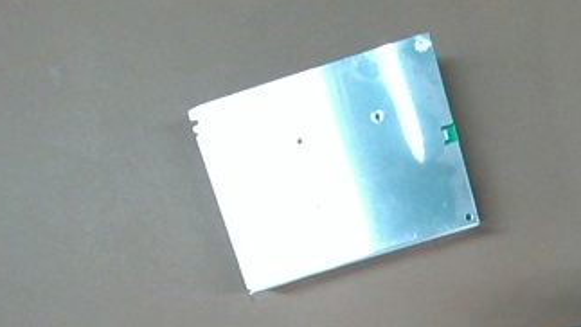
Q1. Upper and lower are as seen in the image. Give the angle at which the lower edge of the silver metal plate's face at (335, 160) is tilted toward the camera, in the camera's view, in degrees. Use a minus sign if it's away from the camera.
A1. 5

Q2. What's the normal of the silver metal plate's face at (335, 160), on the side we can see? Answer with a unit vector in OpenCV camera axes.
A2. [-0.17, -0.09, -0.98]

